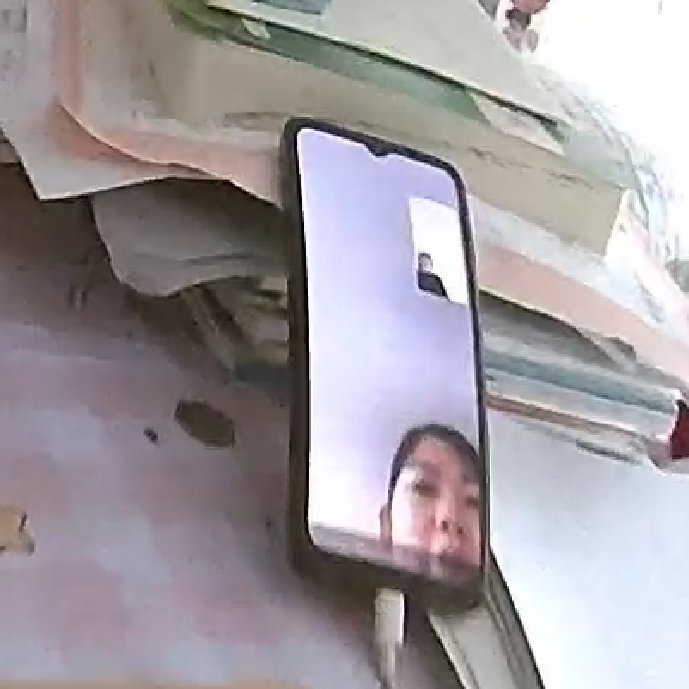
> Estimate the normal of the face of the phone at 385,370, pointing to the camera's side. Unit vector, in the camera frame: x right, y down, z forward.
[0.42, -0.40, -0.81]
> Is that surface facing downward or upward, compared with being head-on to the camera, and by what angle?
25 degrees up
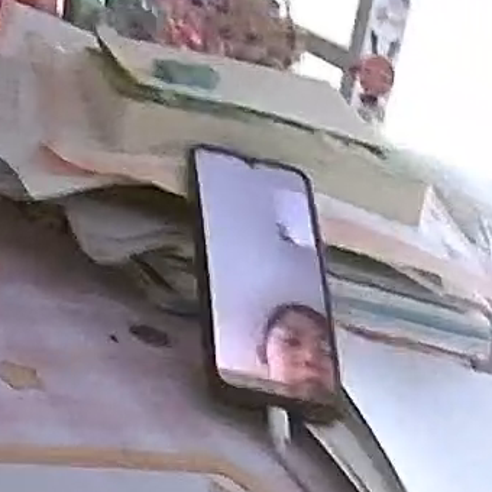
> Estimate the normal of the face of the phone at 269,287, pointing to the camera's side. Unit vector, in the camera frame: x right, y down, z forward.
[0.35, -0.57, -0.75]
